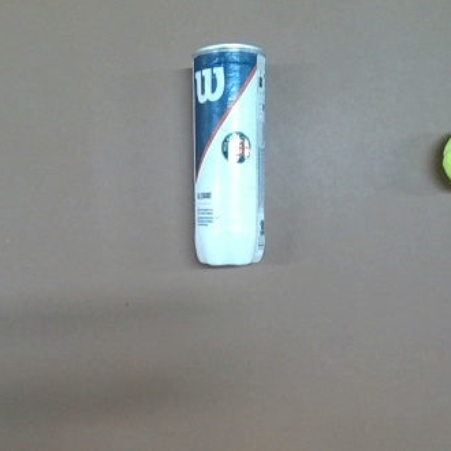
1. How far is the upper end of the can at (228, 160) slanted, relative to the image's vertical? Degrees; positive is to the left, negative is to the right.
1
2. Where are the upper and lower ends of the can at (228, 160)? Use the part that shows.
(226, 44) and (231, 264)
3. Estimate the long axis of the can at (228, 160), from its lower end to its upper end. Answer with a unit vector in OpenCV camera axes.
[-0.02, -1.00, -0.04]
